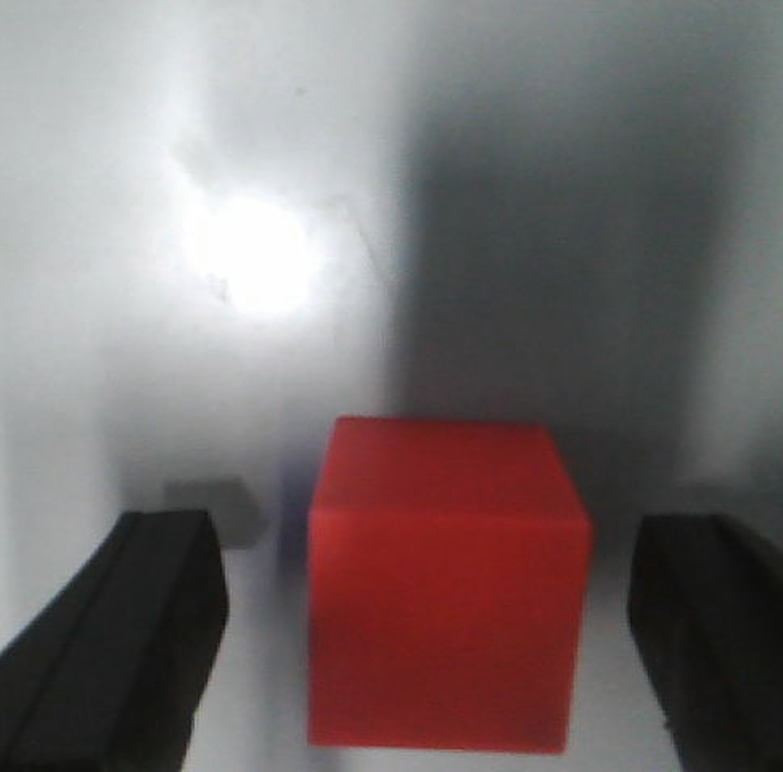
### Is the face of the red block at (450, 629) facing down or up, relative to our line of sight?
Down.

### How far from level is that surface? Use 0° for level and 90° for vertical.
3°.

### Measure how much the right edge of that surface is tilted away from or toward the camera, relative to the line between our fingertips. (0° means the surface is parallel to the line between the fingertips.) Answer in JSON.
{"direction": "toward", "degrees": 1}

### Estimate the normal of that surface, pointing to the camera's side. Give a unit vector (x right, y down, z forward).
x=-0.03, y=0.26, z=-0.96

